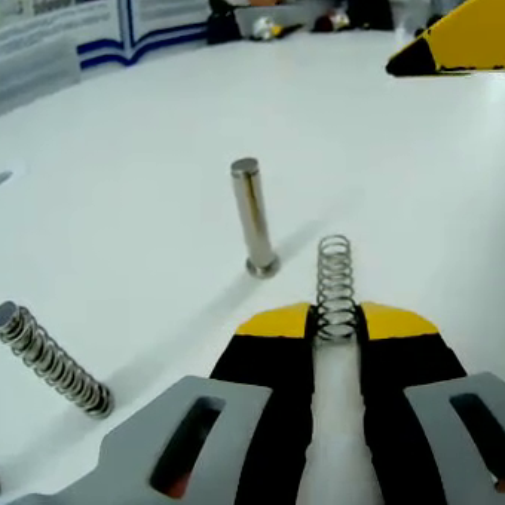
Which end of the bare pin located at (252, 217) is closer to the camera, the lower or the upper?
the upper end
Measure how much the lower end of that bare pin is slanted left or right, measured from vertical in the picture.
11 deg right
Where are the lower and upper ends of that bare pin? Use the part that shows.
(264, 276) and (241, 158)
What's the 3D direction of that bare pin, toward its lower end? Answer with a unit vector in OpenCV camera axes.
[0.15, 0.70, 0.69]
